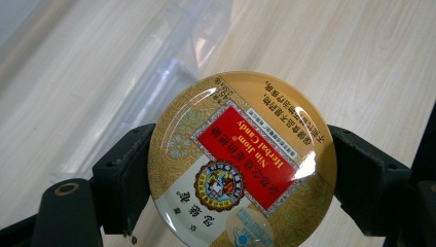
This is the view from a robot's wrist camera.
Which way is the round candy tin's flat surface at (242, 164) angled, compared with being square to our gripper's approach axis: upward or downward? upward
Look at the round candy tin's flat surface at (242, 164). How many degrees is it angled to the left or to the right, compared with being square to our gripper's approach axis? 0°
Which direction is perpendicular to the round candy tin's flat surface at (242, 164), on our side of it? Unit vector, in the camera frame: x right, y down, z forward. (0.00, -0.08, -1.00)
